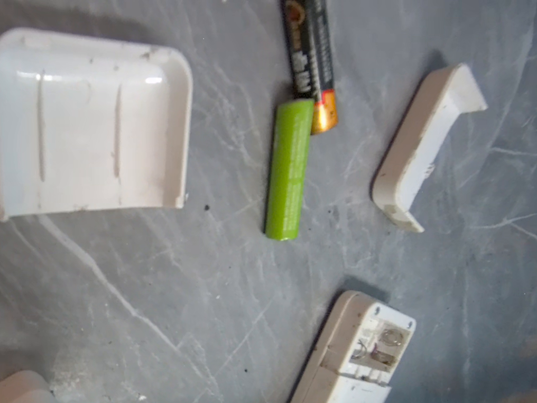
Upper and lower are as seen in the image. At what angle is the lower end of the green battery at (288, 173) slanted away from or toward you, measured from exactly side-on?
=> away from me by 6 deg
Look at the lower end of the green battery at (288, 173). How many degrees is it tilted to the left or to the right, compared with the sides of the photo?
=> to the left by 6 deg
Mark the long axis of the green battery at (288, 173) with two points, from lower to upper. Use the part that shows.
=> (281, 240) and (295, 99)
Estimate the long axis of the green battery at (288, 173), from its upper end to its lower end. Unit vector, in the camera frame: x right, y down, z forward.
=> x=-0.02, y=0.99, z=0.16
